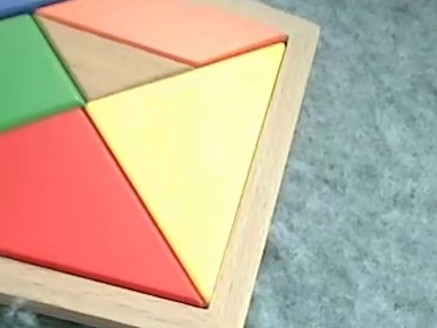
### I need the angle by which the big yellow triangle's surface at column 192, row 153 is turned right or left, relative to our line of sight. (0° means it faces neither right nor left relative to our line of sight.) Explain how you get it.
Normal (right, down, forward): x=0.10, y=-0.55, z=-0.83
Result: right by 5°

